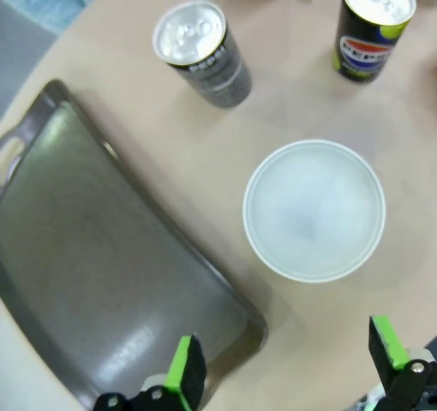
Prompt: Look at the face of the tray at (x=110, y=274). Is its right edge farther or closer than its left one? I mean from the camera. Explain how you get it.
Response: Normal (right, down, forward): (-0.25, 0.01, -0.97)
Result: closer

